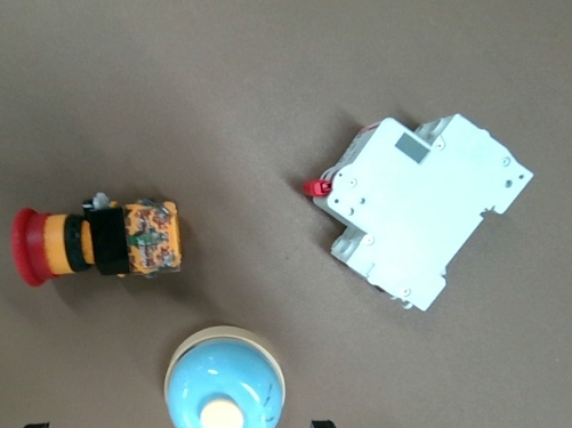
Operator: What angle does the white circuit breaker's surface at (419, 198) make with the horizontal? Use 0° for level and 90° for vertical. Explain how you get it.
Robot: Normal (right, down, forward): (0.11, 0.06, -0.99)
Up: (0.12, 0.06, -0.99)
Result: 0 deg
